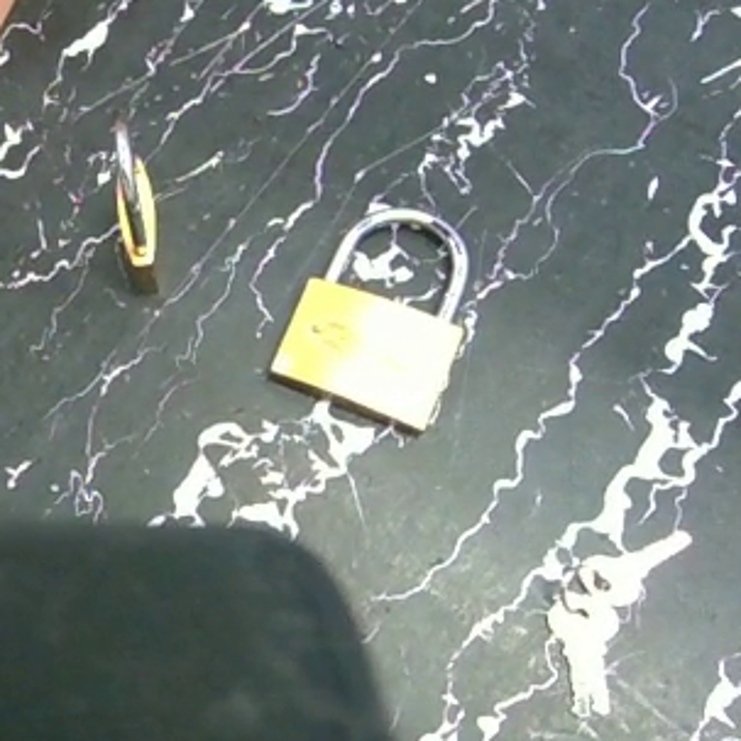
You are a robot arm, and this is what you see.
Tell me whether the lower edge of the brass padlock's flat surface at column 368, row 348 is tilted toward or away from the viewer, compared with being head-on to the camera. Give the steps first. Normal (right, down, forward): [0.10, -0.23, -0.97]
Result: Toward
